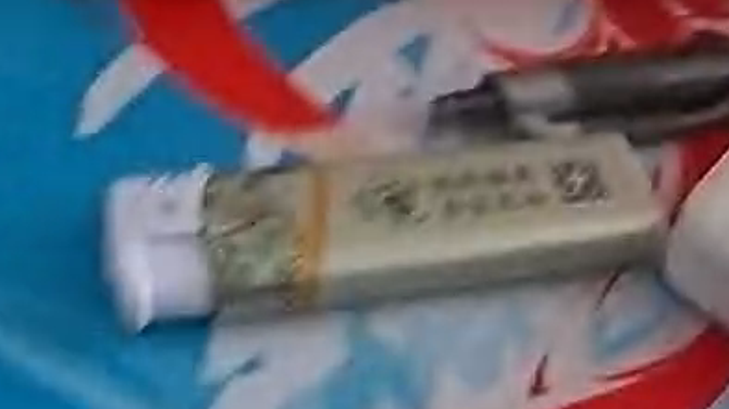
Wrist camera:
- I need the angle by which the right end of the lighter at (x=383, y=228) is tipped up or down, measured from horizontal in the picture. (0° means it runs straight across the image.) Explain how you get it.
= Ends: right (x=661, y=194); left (x=103, y=259)
Result: 7 degrees up
